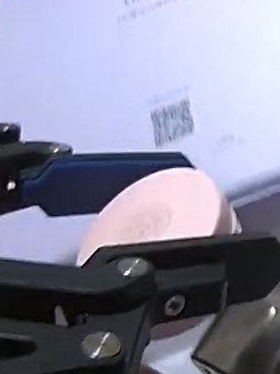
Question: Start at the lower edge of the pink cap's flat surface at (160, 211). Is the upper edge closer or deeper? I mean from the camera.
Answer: deeper

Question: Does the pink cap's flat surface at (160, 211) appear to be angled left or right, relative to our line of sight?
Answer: left

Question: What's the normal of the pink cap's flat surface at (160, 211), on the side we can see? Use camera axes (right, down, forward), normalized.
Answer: [-0.44, -0.69, -0.57]

